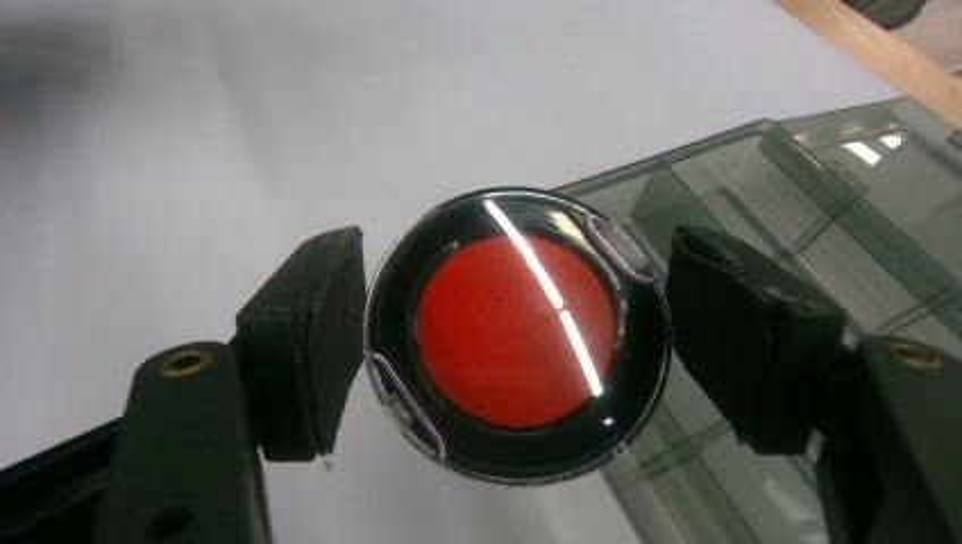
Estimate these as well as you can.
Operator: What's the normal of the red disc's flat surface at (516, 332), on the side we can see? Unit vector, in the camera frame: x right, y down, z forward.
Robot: [-0.05, -0.34, -0.94]
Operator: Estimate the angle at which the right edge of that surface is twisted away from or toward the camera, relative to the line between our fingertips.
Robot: toward by 3 deg
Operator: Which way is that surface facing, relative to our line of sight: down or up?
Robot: up
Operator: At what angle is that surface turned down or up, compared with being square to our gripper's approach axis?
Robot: up by 38 deg
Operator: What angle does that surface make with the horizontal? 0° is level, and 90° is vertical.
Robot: 15 deg
